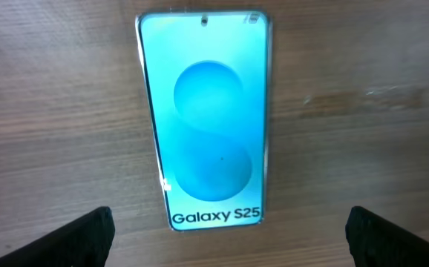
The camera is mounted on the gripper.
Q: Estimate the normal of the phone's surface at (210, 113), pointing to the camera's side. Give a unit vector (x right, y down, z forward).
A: (0.04, 0.38, -0.92)
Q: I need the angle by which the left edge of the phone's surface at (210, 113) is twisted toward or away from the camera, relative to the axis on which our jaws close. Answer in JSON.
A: {"direction": "toward", "degrees": 7}
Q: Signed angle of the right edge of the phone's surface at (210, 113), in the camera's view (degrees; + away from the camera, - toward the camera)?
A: 2
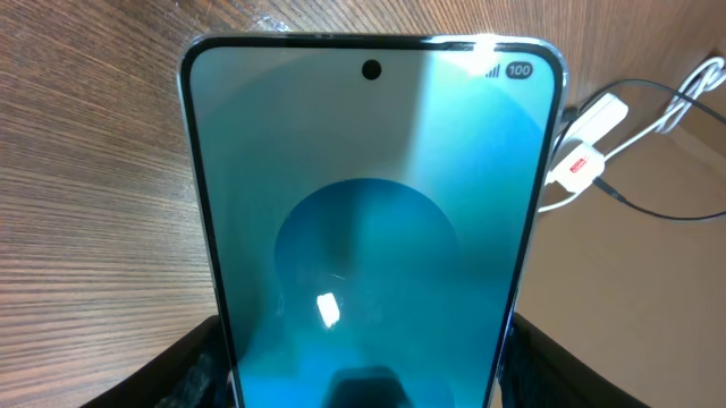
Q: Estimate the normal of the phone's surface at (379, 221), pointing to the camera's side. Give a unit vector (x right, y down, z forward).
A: (0.01, 0.35, -0.94)
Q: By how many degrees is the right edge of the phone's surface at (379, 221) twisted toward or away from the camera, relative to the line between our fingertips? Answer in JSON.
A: {"direction": "away", "degrees": 1}
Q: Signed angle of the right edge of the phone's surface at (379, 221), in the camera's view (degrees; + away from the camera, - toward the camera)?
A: 3
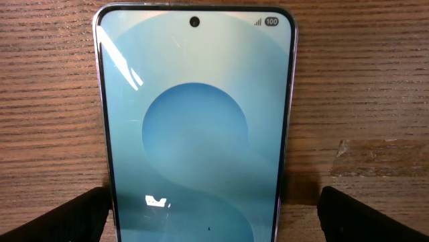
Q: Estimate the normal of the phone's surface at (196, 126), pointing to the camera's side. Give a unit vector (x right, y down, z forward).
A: (0.00, 0.22, -0.98)
